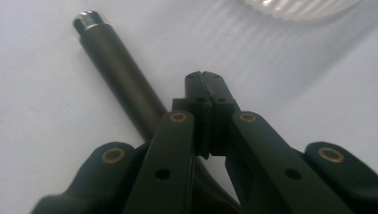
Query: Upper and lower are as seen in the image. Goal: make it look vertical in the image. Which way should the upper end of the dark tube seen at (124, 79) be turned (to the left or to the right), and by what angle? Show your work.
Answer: Ends: upper (81, 12); lower (160, 133)
Result: turn it 33 degrees to the right
